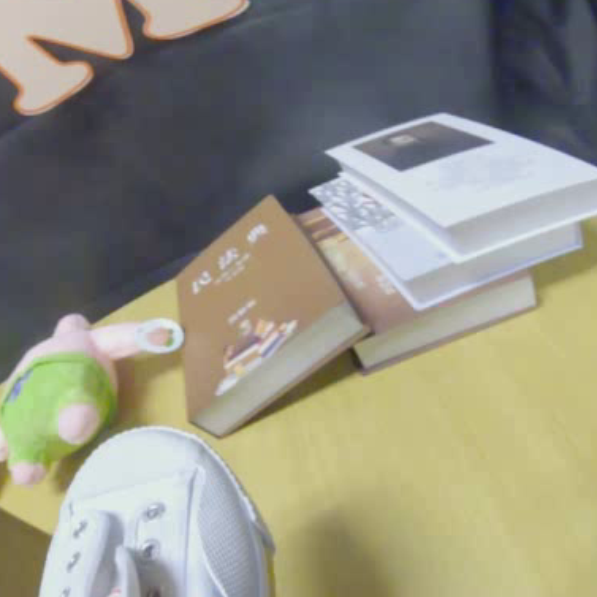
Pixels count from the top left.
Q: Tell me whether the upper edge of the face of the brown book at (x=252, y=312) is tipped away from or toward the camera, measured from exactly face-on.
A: away
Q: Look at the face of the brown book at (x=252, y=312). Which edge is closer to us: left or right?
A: right
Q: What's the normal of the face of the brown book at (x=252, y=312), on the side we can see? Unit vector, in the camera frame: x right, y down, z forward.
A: x=-0.64, y=-0.57, z=-0.52
